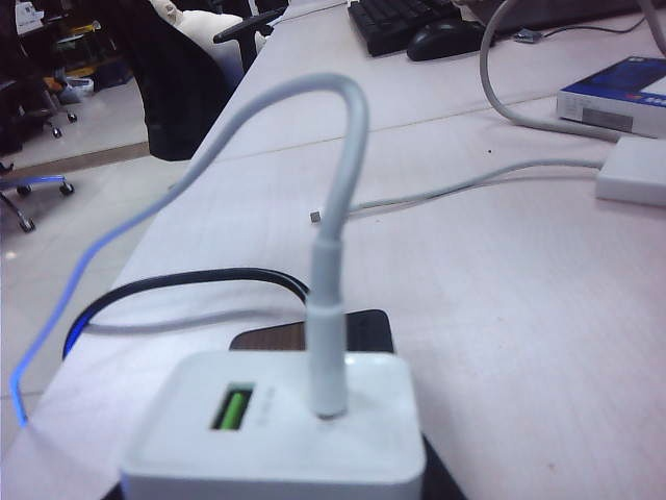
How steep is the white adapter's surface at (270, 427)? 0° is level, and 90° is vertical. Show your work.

Normal (right, down, forward): (-0.02, -0.88, -0.47)
Up: (-0.22, -0.80, -0.56)
Result: 14°.

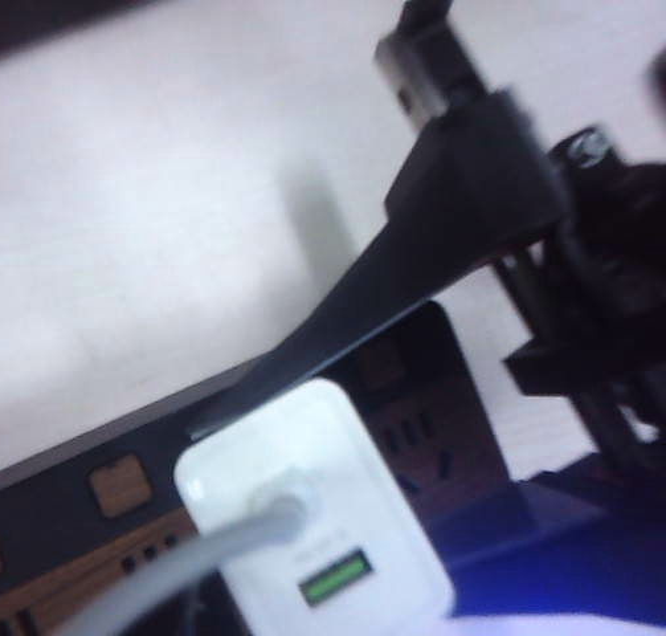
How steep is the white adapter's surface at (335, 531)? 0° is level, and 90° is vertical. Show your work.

Normal (right, down, forward): (0.20, -0.11, -0.97)
Up: (0.34, 0.00, -0.94)
Result: 11°.

